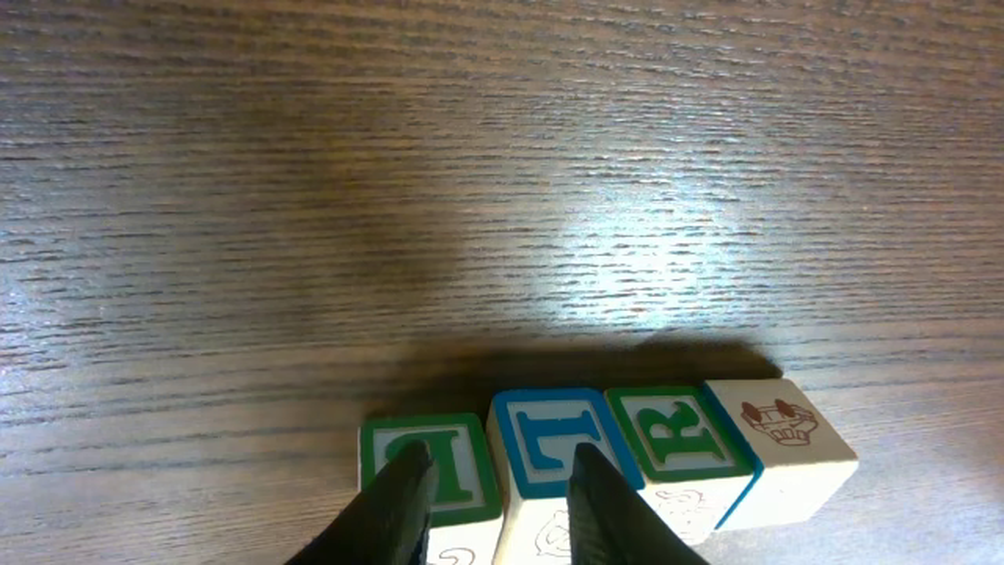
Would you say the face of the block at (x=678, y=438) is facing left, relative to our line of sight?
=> no
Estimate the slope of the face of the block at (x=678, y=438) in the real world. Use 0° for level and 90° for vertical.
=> 87°
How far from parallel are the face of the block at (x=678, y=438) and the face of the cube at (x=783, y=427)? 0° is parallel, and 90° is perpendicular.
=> 2°
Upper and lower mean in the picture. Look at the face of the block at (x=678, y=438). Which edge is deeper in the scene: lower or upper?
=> upper
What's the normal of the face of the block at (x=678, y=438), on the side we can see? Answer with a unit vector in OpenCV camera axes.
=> x=0.20, y=-0.79, z=-0.58
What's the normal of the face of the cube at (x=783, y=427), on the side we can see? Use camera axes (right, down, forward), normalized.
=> x=0.21, y=-0.80, z=-0.56
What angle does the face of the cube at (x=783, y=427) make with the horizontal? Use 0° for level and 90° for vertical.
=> 88°
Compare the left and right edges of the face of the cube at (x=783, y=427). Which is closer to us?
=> left
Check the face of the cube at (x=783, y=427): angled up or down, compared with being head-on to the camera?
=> up
